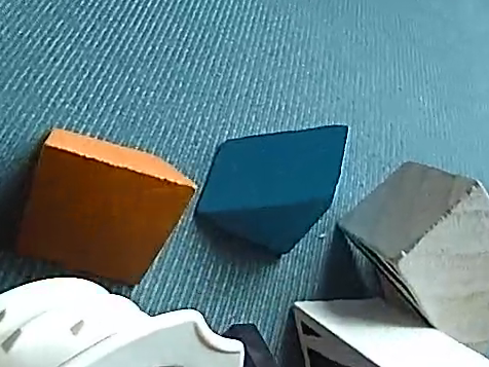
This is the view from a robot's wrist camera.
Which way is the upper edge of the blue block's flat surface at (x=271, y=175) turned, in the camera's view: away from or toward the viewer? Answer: away
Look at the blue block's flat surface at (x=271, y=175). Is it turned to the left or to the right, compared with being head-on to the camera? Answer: left
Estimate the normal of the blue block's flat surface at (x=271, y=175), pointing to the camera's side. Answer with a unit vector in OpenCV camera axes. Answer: (-0.37, -0.70, -0.61)
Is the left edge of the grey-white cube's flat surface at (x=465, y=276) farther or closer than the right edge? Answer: closer
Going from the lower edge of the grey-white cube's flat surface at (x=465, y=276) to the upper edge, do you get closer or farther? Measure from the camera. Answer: closer
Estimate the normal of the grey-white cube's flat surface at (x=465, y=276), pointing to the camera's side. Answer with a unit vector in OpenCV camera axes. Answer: (0.22, 0.13, -0.97)
